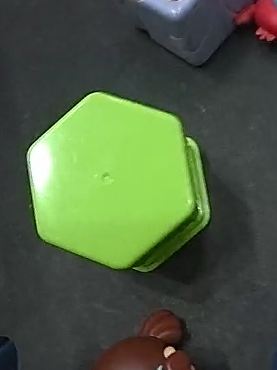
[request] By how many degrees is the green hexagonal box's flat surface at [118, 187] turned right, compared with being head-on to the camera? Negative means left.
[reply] -13
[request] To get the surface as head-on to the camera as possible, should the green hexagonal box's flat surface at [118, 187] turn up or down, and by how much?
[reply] Turn it 8 degrees down.
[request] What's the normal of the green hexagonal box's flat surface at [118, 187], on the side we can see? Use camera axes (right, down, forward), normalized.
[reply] [-0.18, -0.14, -0.97]
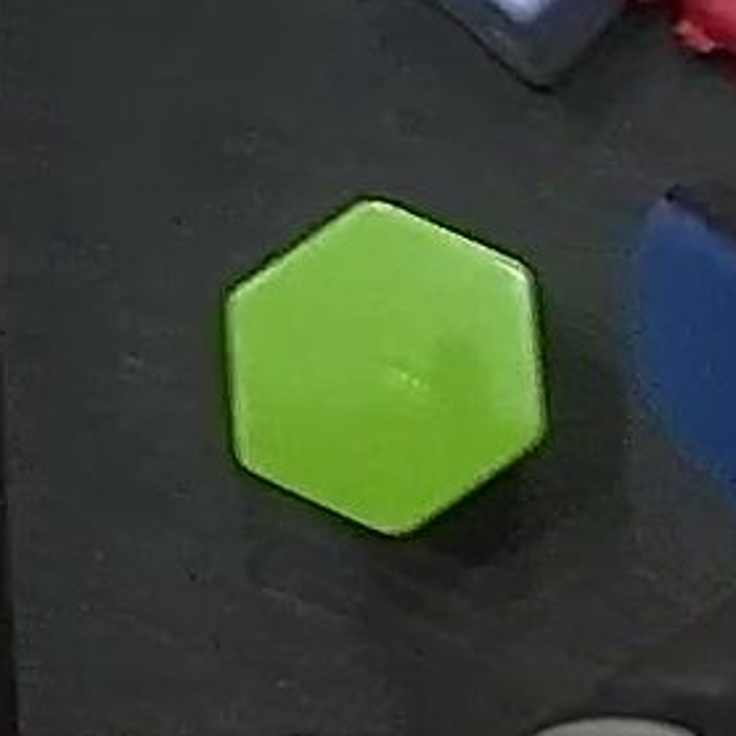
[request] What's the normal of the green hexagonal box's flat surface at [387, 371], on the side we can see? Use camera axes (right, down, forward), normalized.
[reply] [-0.02, -0.02, -1.00]
